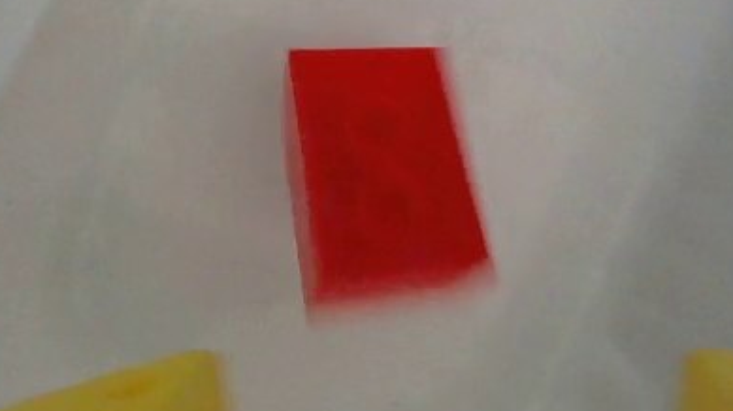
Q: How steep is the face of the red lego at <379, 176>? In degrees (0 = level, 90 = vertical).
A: 22°
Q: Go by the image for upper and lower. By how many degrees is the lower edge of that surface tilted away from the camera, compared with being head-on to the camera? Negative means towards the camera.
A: -13
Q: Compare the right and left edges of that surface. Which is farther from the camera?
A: The right edge
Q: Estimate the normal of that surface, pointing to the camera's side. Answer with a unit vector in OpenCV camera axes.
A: x=0.13, y=-0.18, z=-0.97
